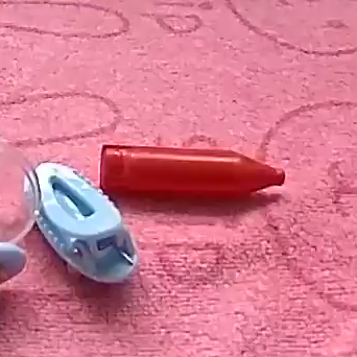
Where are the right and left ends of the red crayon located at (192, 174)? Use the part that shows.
(284, 179) and (99, 168)
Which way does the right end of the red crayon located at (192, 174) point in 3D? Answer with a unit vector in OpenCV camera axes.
[1.00, 0.06, 0.05]
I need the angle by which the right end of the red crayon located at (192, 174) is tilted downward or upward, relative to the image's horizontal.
down by 4°
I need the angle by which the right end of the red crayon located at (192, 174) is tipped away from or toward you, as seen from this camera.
away by 4°
